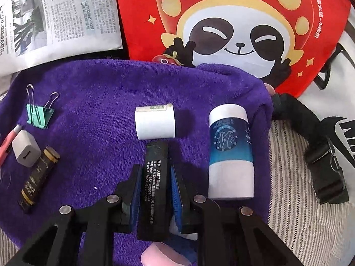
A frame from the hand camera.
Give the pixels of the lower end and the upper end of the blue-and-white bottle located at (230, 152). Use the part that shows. (230, 200) and (225, 104)
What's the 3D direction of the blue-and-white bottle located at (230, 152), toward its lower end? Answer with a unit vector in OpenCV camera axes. x=-0.08, y=0.88, z=-0.47
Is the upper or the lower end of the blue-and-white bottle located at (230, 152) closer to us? Lower.
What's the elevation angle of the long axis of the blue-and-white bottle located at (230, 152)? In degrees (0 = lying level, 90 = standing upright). 2 degrees.
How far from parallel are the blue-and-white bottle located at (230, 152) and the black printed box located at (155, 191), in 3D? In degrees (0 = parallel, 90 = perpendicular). 7 degrees.
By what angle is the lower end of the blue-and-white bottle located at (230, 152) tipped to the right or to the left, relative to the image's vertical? Right by 3 degrees.
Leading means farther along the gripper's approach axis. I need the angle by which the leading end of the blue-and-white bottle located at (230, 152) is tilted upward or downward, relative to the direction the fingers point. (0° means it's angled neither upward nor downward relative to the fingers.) Up by 47 degrees.
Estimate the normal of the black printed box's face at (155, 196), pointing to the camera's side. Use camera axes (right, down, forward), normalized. x=-0.05, y=-0.50, z=-0.87
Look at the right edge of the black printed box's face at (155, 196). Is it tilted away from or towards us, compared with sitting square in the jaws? Towards.
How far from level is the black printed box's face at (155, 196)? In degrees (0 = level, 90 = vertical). 10 degrees.
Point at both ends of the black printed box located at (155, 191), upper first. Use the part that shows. (157, 140) and (154, 241)
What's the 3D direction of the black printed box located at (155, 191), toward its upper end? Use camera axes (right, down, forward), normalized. x=-0.04, y=-0.87, z=0.49
